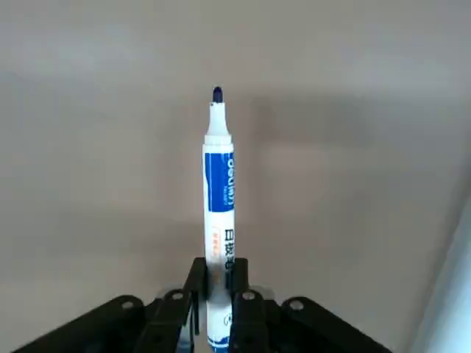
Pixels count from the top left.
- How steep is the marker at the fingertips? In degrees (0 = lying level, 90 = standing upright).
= 9°.
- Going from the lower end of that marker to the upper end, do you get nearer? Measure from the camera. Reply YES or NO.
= YES
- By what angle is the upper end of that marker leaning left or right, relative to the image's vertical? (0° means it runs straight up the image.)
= 0°.
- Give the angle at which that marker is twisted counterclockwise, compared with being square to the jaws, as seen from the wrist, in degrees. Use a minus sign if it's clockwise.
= -1
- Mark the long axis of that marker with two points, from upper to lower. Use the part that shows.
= column 218, row 87 and column 219, row 352
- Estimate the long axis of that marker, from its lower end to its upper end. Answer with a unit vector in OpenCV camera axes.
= [0.00, -0.99, -0.13]
